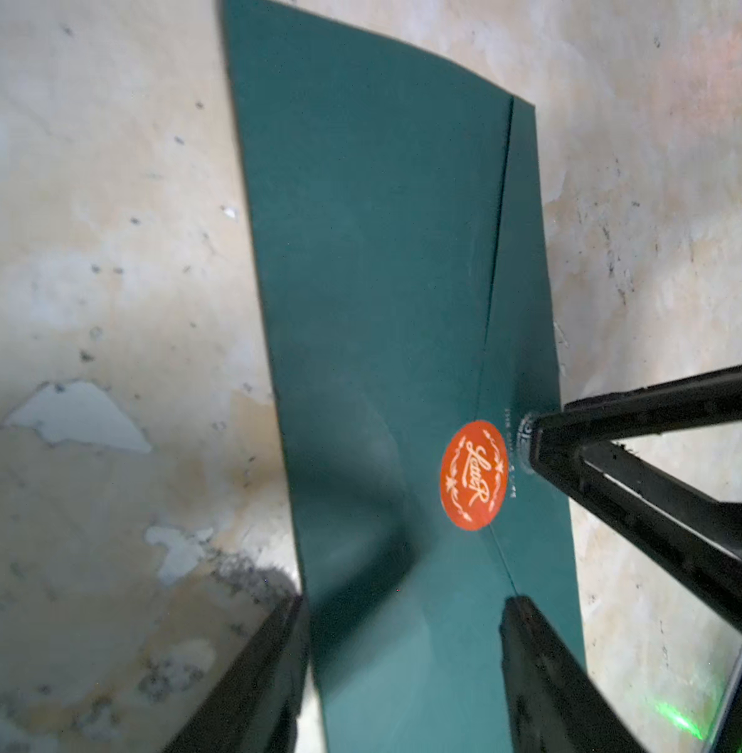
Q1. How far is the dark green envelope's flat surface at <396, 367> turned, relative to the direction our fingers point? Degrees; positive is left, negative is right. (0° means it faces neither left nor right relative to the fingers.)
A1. -40

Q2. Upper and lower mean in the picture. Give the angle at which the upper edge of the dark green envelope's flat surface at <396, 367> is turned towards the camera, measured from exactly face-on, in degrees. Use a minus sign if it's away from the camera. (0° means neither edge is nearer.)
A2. -2

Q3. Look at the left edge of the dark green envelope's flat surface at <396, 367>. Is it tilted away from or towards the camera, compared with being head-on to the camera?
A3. towards the camera

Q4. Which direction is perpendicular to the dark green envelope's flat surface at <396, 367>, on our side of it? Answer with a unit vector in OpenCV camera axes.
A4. (0.51, -0.02, -0.86)

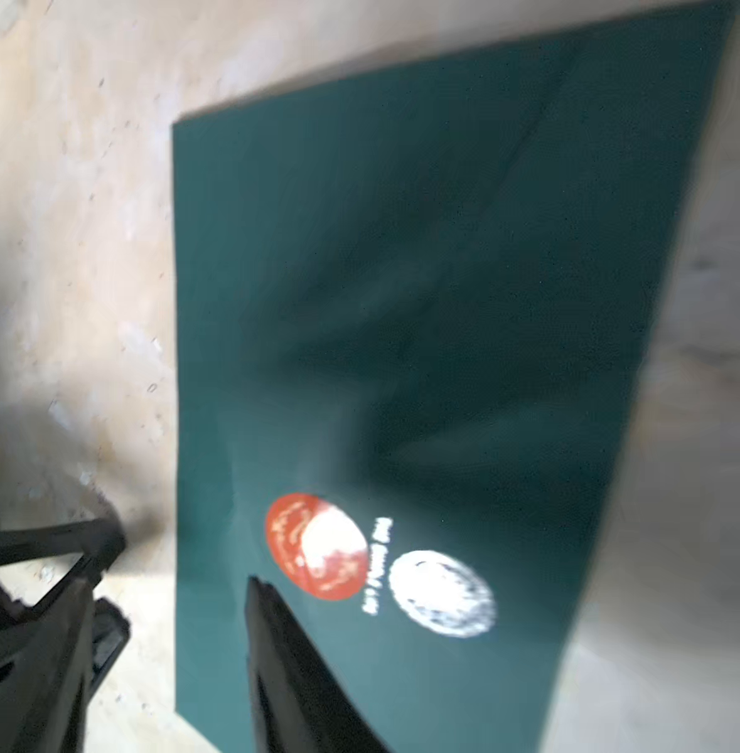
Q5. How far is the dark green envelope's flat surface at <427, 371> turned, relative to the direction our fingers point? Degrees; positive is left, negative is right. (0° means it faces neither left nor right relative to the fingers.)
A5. 43

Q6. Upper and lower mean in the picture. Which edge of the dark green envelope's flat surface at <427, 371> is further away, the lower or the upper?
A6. the lower edge

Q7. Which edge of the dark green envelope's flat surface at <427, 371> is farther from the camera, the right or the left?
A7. the left edge

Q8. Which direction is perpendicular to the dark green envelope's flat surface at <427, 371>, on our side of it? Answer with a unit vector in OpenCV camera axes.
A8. (-0.28, 0.20, -0.94)

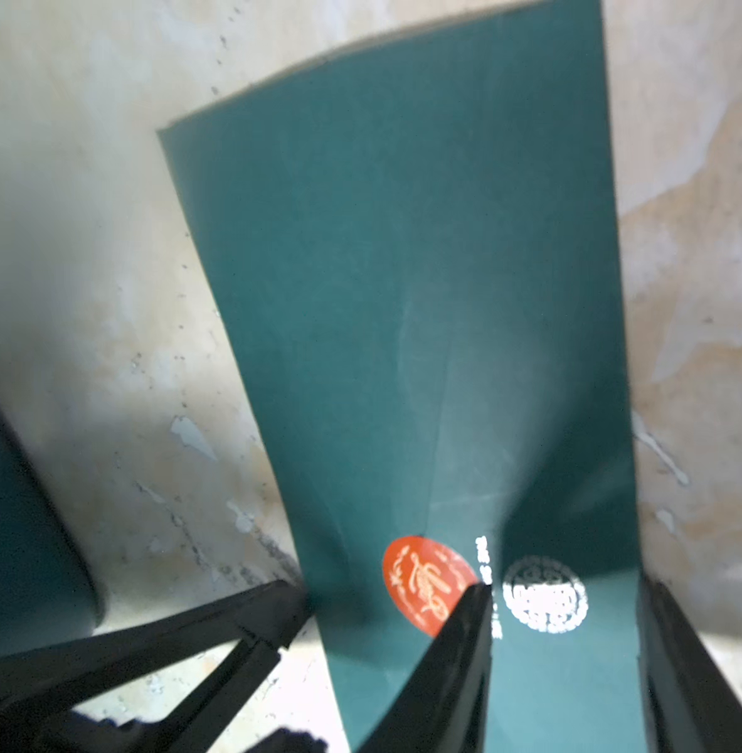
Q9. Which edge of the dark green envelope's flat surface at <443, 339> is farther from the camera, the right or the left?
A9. the left edge

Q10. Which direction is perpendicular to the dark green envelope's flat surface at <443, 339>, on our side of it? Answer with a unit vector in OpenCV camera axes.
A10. (-0.64, 0.29, -0.71)

